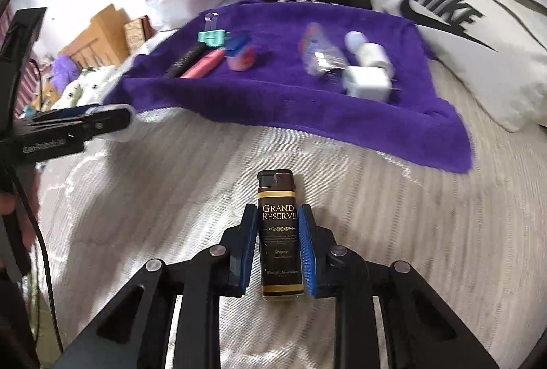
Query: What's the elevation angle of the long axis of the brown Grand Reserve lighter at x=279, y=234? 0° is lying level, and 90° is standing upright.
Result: 2 degrees.
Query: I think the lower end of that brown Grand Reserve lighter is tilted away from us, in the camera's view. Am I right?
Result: No.
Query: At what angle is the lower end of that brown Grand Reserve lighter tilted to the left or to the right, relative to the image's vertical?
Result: 4 degrees to the right.
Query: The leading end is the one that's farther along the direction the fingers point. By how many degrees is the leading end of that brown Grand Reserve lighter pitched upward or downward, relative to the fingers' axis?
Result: 44 degrees upward.
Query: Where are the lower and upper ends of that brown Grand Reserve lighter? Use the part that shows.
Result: x=284, y=297 and x=275, y=169
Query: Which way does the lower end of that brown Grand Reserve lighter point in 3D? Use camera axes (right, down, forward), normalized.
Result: (0.05, 0.92, -0.40)
